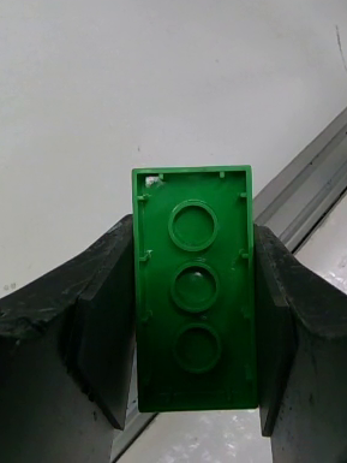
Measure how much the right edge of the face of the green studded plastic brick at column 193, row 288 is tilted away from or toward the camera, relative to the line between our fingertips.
Away by 4°
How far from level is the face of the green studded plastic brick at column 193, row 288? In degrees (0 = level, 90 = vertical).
24°
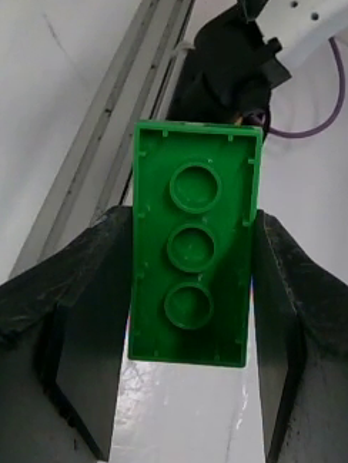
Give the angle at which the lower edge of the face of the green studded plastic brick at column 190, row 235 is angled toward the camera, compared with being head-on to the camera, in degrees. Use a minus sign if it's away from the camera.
-17
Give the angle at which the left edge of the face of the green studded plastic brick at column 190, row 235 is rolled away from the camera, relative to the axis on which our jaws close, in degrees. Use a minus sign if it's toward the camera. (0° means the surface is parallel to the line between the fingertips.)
1
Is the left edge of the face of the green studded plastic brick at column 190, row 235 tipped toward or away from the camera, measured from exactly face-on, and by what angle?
Away by 4°
